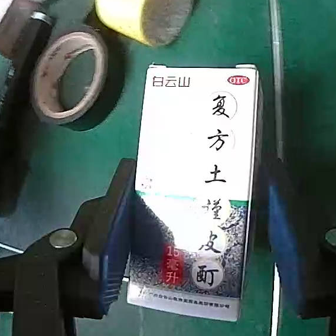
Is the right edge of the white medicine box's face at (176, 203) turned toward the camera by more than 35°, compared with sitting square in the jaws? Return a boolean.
false
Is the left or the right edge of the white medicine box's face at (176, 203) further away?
left
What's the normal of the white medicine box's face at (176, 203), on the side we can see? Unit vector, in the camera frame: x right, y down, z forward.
x=-0.36, y=-0.03, z=-0.93
